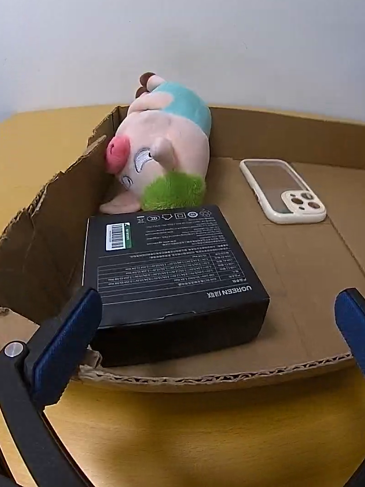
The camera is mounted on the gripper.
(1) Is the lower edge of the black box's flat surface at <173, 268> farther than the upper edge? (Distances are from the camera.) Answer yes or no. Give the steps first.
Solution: Normal (right, down, forward): x=0.01, y=-0.76, z=-0.65
Result: no
